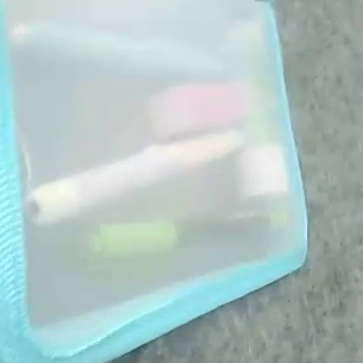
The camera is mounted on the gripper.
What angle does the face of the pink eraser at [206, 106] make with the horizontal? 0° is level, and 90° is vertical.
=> 8 degrees.
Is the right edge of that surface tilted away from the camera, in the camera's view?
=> Yes.
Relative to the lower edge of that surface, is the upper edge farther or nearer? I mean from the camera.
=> Farther.
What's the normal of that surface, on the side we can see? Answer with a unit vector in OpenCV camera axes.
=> (0.71, -0.22, -0.66)
